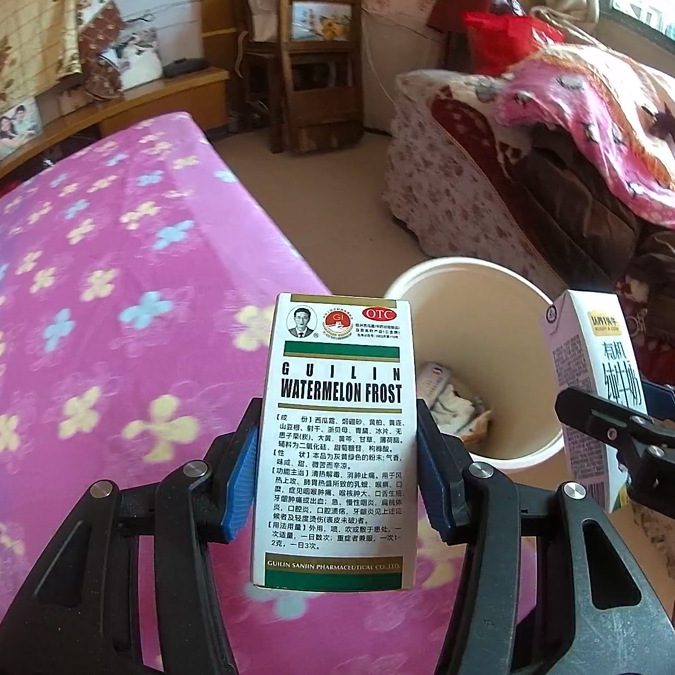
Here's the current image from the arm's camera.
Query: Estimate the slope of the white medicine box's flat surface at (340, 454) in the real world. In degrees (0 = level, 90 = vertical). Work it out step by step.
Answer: Normal (right, down, forward): (0.07, -0.46, -0.88)
Up: (0.05, -0.55, -0.83)
Result: 6°
